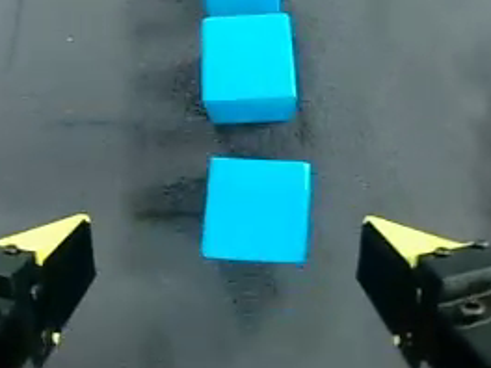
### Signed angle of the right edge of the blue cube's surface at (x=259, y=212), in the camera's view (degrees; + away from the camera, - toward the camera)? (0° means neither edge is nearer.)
-1

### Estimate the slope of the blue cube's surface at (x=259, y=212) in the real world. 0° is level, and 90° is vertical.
3 degrees

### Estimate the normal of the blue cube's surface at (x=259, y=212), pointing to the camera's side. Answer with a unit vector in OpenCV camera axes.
x=-0.05, y=-0.15, z=-0.99

